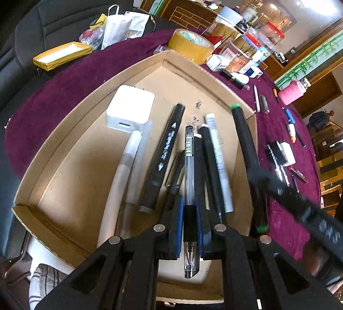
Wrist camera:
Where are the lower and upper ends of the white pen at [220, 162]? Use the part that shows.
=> [230, 212] and [208, 113]
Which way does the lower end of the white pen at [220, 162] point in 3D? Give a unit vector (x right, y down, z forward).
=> x=0.10, y=0.92, z=-0.38
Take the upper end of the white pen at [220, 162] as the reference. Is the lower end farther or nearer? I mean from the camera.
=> nearer
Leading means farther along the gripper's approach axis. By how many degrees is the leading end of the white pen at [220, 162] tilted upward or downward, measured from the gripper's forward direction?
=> upward by 55 deg
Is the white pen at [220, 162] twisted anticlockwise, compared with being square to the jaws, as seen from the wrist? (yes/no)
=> yes
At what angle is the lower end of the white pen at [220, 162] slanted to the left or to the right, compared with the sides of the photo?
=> to the right by 12 deg
